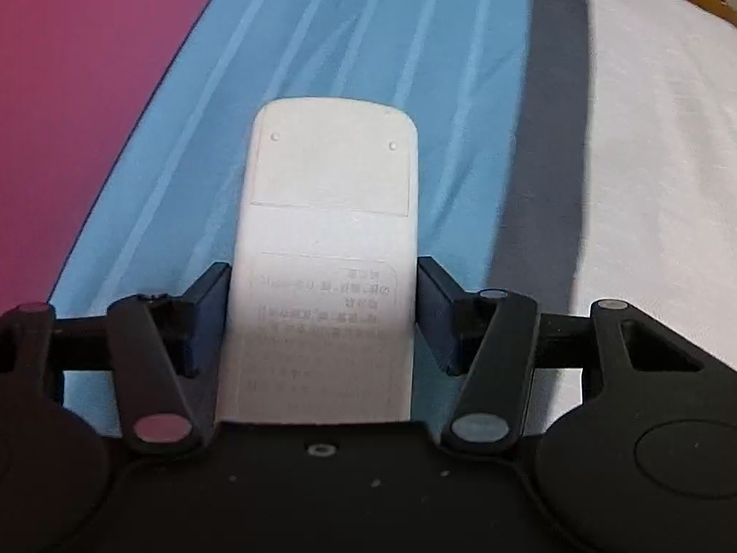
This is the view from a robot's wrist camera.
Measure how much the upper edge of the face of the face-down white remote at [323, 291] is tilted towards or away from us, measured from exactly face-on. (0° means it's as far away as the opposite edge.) 8° away.
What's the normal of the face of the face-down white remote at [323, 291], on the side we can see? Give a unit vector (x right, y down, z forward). [0.07, -0.17, -0.98]
